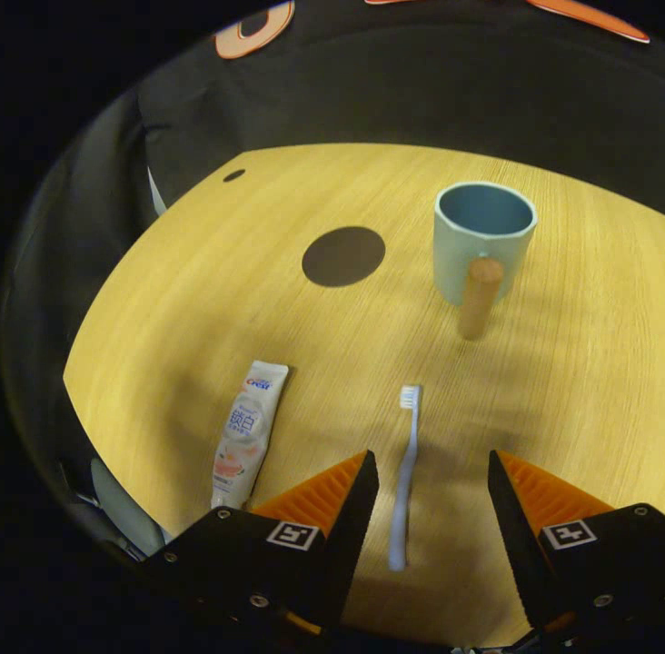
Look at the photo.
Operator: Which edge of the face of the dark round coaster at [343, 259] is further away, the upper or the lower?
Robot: Upper
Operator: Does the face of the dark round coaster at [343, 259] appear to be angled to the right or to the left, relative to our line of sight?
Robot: Left
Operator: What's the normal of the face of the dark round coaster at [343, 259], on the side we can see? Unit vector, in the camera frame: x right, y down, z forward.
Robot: [-0.28, -0.46, -0.84]
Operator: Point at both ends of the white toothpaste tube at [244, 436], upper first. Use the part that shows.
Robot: [272, 360] and [227, 512]
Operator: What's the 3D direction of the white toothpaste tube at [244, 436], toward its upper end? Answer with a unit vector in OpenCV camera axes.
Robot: [0.32, -0.85, 0.41]
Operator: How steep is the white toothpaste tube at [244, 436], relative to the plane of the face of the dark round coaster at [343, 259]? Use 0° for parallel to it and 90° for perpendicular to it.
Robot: 2 degrees
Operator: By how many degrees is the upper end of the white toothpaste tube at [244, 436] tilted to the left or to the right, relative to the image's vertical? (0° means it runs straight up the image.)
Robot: 16 degrees right
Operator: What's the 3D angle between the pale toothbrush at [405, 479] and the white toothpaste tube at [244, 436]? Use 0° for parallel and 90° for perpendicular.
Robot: 4 degrees
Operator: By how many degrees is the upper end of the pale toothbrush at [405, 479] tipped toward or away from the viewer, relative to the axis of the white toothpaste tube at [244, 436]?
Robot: 1 degree toward
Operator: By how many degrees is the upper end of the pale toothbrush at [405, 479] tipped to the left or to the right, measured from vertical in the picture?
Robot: 8 degrees right
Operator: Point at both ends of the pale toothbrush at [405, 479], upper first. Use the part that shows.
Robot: [418, 385] and [393, 571]
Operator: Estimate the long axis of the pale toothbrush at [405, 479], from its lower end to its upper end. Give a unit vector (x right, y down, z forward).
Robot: [0.25, -0.87, 0.43]
